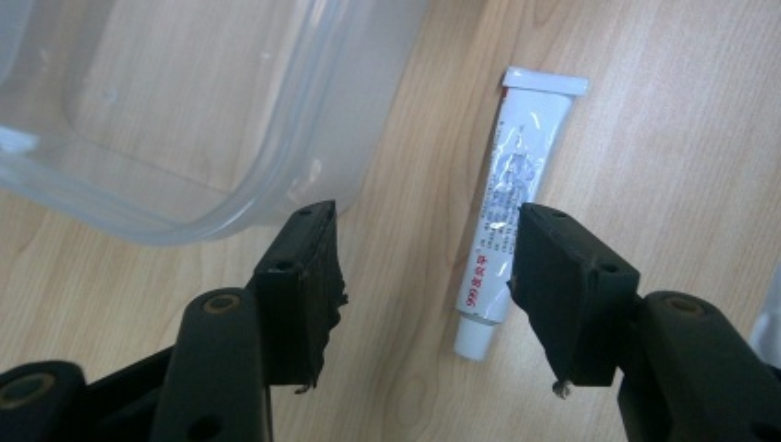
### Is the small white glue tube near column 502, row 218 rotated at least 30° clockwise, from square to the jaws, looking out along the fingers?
no

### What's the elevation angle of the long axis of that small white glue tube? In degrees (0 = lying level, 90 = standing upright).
7°

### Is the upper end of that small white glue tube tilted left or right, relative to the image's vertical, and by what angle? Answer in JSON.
{"direction": "right", "degrees": 15}

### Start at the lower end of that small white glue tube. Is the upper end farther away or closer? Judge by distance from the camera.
farther away

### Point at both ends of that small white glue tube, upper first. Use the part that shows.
column 540, row 71 and column 466, row 357

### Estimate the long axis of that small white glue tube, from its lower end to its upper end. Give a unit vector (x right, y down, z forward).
x=0.27, y=-0.96, z=0.08

